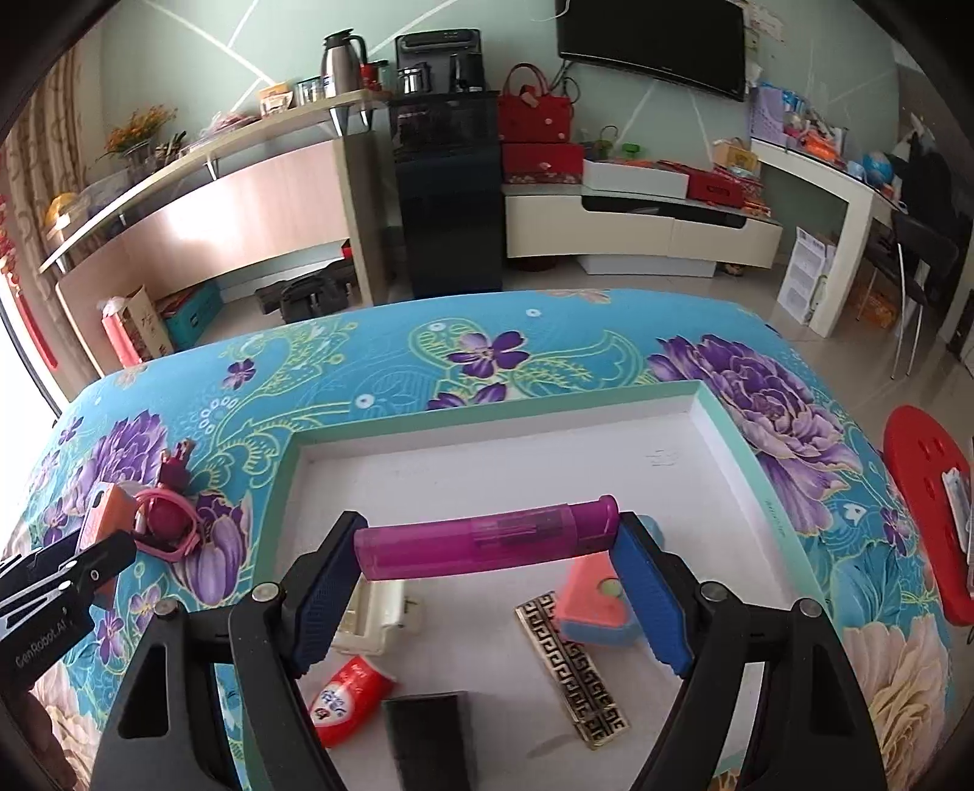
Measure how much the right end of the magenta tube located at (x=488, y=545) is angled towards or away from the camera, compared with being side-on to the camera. Away by 3°
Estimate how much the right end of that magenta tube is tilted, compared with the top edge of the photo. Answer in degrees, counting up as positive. 9
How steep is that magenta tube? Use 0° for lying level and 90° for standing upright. 1°
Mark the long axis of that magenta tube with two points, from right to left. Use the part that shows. (x=619, y=518) and (x=356, y=560)
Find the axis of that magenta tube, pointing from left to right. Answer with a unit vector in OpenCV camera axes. x=0.99, y=-0.13, z=0.09
